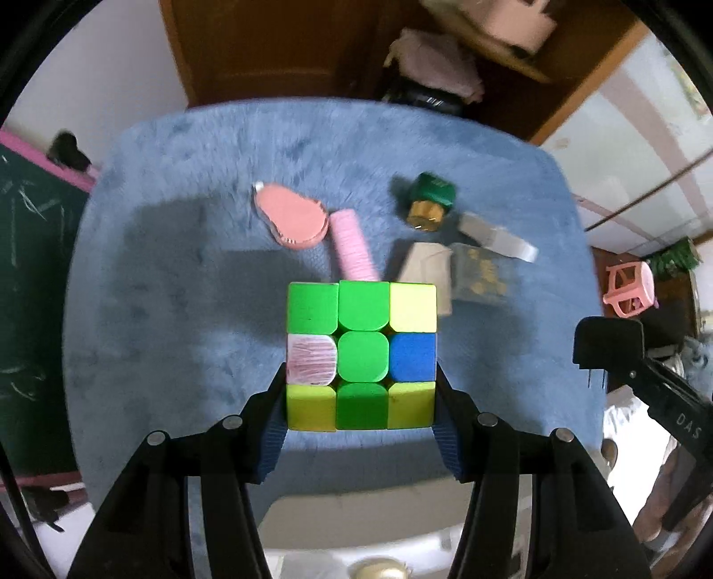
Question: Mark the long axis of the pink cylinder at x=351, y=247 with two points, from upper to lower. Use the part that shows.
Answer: x=339, y=209 and x=363, y=285

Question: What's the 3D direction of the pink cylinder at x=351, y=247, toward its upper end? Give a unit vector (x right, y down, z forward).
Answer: (-0.28, -0.94, 0.19)

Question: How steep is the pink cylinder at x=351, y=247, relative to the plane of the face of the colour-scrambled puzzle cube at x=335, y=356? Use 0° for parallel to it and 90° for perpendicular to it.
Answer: 5°

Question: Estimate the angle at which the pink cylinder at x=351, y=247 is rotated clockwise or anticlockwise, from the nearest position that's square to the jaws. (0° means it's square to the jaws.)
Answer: 18° anticlockwise

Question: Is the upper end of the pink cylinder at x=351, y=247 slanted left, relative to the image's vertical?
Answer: yes

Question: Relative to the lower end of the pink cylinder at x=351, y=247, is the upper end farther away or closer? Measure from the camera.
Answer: farther away

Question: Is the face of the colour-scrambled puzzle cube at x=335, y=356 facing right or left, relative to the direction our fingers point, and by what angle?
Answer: 6° right

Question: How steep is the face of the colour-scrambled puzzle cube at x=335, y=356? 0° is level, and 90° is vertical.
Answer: 6°

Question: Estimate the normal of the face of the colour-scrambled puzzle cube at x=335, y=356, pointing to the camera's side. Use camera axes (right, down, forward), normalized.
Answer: (0.10, -0.14, -0.99)

